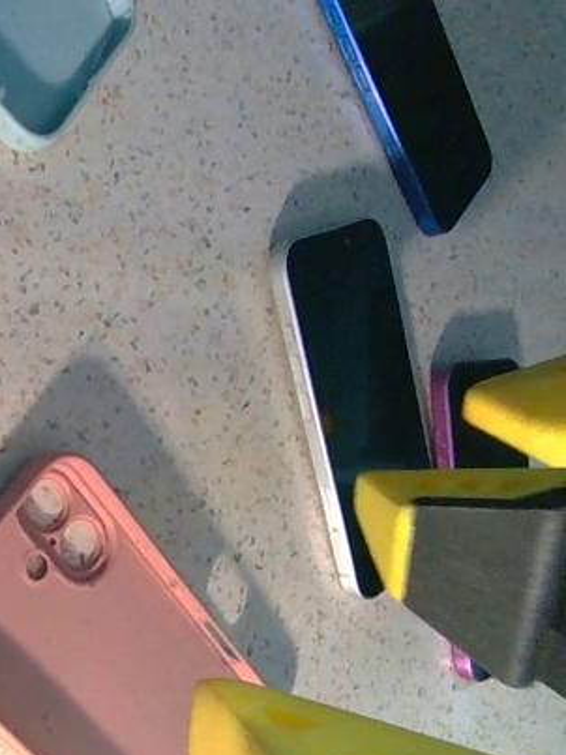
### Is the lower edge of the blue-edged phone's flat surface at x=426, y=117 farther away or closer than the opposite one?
Closer

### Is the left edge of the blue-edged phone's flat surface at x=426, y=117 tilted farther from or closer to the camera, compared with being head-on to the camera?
Closer

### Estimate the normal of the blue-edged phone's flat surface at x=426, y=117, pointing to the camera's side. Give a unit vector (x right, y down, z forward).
(0.80, -0.10, -0.59)

